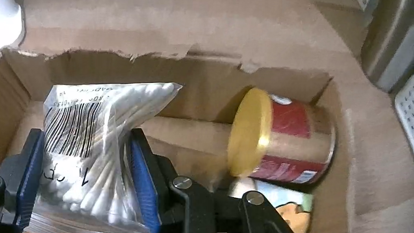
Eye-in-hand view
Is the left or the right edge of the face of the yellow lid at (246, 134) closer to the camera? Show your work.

Normal (right, down, forward): [-0.96, -0.19, -0.22]
Result: Right.

